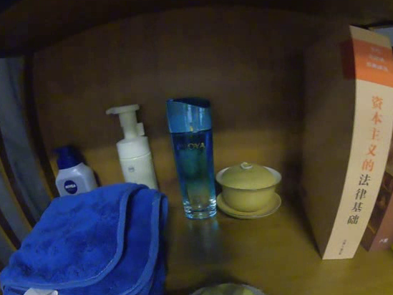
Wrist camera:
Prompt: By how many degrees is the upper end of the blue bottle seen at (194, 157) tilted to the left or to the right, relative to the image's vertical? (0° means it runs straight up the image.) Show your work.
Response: Ends: upper (187, 97); lower (202, 218)
Result: to the left by 7 degrees

